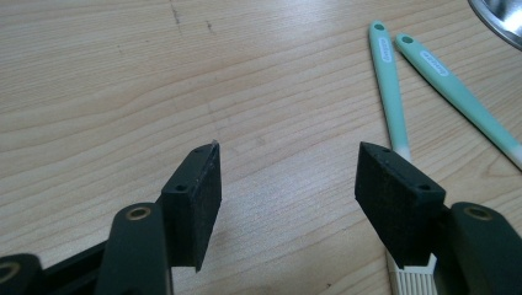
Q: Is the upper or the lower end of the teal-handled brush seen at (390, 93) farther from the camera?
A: upper
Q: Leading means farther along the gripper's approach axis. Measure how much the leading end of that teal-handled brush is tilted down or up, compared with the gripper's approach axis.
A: up by 46 degrees
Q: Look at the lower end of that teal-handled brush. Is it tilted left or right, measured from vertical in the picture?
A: right
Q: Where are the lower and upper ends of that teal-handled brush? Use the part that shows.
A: (402, 162) and (376, 20)
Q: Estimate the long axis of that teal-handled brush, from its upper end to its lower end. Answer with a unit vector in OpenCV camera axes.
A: [-0.06, 0.90, -0.42]
